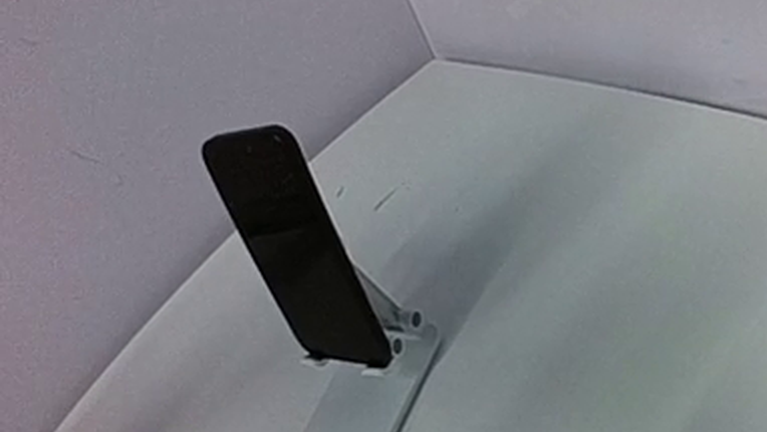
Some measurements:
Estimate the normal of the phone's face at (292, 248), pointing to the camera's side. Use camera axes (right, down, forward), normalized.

[-0.52, 0.55, -0.65]

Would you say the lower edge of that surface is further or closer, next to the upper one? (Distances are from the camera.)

further

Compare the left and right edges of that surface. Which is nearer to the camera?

the right edge

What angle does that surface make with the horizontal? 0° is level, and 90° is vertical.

79 deg

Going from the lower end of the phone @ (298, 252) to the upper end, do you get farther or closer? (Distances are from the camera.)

closer

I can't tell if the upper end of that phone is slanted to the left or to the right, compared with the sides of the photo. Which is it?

to the left

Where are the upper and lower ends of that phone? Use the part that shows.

(237, 123) and (366, 378)

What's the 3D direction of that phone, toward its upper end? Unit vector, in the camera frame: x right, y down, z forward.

[-0.36, -0.84, -0.41]

